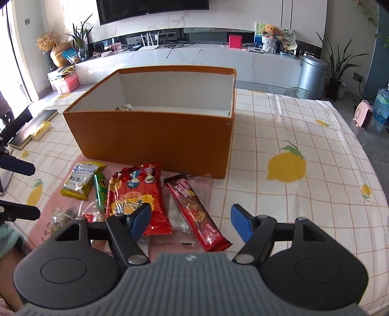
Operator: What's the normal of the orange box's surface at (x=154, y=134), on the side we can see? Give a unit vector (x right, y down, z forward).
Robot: [-0.21, 0.70, -0.68]
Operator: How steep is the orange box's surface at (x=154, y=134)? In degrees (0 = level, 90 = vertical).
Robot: 90 degrees
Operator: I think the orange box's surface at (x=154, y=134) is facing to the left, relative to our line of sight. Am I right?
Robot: yes
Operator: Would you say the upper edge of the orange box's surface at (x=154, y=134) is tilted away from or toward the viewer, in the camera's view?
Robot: toward the viewer
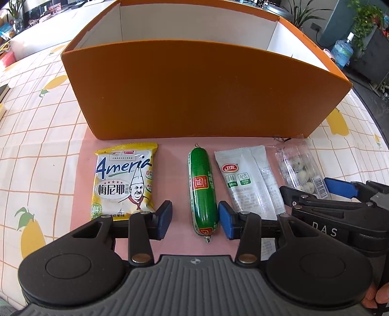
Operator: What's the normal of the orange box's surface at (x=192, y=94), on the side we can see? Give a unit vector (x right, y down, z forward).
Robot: [0.11, 0.87, -0.47]
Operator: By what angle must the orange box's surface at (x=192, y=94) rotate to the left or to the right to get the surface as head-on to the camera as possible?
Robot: turn it to the left by 8 degrees
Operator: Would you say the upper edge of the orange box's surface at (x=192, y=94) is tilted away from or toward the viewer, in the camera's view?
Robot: toward the viewer
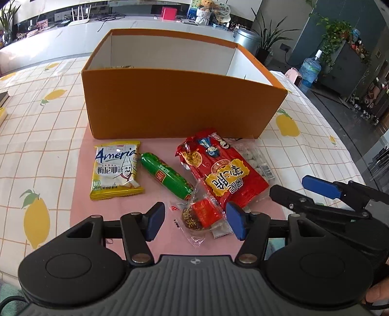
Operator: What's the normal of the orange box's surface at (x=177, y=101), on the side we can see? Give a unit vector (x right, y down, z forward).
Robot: [0.19, 0.81, -0.56]
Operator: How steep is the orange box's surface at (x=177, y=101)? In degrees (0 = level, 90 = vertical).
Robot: 89 degrees
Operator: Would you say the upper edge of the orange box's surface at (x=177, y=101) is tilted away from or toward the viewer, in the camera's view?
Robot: toward the viewer
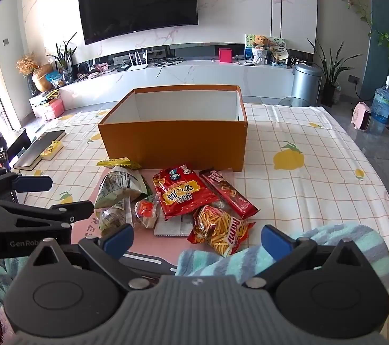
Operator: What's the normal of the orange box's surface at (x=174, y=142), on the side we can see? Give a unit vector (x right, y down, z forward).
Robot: [-0.01, 0.67, -0.74]
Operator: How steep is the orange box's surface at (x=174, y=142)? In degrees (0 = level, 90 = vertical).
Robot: 88 degrees
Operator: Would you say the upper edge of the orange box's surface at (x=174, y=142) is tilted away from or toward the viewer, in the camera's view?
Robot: toward the viewer
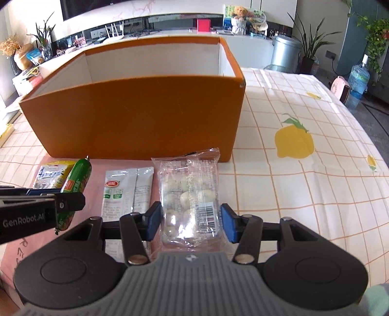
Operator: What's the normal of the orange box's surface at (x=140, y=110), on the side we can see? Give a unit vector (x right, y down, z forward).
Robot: [-0.03, 0.78, -0.63]
